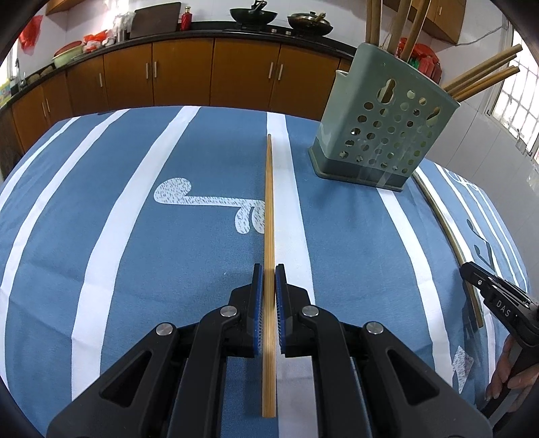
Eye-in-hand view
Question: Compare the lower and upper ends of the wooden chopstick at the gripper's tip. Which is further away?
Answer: Upper.

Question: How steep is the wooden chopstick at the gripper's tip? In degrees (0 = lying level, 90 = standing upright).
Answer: 1°.

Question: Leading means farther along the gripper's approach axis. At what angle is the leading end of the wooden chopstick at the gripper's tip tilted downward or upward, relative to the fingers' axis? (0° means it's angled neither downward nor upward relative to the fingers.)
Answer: Up by 34°.

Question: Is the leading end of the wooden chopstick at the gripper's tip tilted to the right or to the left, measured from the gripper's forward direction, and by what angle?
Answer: 0°.

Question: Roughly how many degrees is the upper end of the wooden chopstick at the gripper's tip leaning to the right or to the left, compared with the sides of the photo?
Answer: 0°.

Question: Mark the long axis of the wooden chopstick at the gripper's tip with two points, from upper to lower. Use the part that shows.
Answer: (x=269, y=134) and (x=269, y=417)

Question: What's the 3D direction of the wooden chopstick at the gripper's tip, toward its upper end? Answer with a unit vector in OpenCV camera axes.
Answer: [0.00, -0.76, 0.65]

